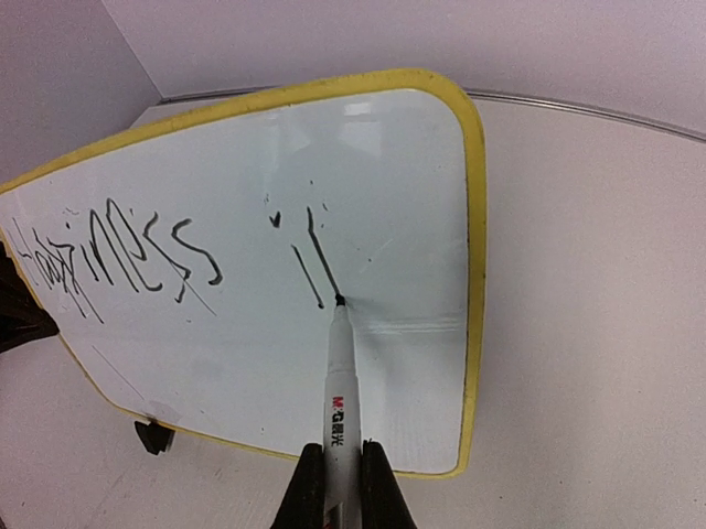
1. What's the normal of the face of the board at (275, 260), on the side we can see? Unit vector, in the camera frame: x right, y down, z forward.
x=-0.25, y=0.55, z=-0.80
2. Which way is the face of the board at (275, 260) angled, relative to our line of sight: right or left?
Left
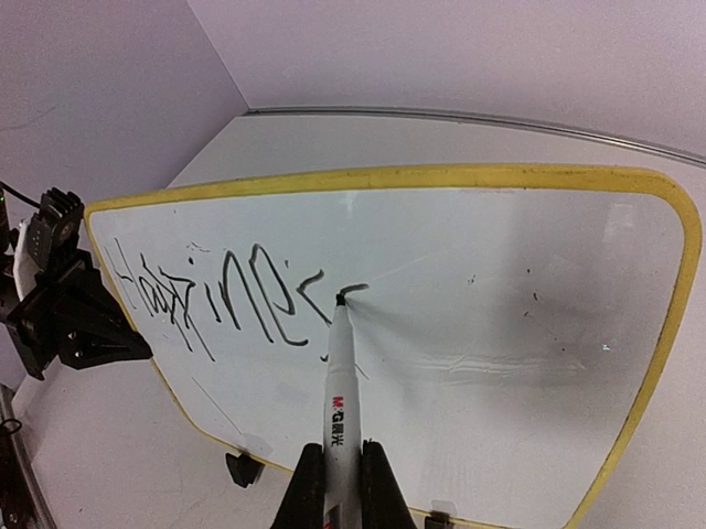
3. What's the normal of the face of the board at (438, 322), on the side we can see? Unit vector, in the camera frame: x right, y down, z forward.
x=-0.41, y=0.49, z=-0.77
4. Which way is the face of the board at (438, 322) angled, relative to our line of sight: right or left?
Left
